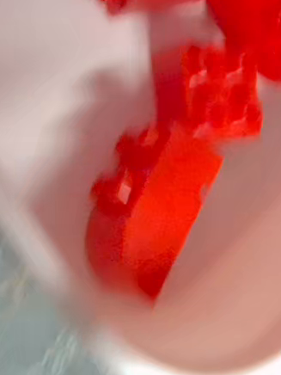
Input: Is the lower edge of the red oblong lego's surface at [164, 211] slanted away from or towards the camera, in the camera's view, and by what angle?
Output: 1° towards
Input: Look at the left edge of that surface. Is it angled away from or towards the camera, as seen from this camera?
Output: towards
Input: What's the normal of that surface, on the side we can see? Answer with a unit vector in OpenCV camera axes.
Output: [0.40, -0.05, -0.92]
